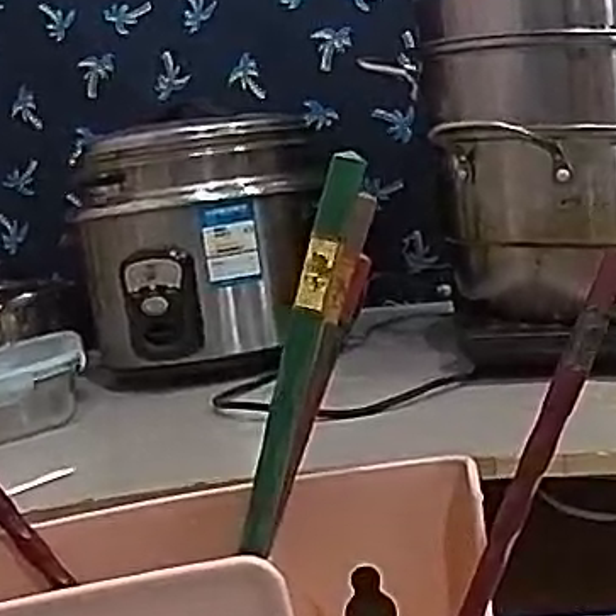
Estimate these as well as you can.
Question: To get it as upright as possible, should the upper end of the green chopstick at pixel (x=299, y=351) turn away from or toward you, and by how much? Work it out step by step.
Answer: Ends: upper (x=349, y=151); lower (x=254, y=555)
Axis, lower to upper (right, down, forward): [0.21, -0.97, -0.11]
Up: [-0.15, -0.98, -0.13]
Result: turn it 1 degree toward me

